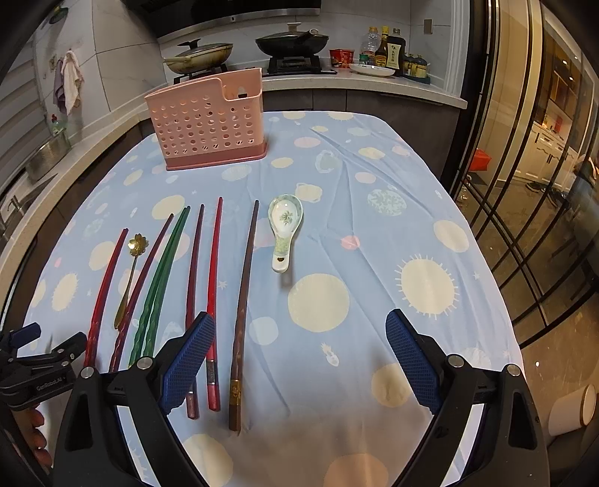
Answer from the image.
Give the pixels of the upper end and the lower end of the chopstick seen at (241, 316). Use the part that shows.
(257, 200) and (234, 431)
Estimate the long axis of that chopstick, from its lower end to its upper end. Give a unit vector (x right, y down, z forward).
(-0.03, -0.75, 0.66)
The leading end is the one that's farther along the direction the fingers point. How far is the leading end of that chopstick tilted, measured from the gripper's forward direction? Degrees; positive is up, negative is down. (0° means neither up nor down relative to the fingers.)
36
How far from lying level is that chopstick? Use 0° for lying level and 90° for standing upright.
0°
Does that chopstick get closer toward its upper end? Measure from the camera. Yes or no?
No
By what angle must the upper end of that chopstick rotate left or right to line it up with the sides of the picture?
Turn it 6° left
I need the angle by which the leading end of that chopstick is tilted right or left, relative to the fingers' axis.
2° left
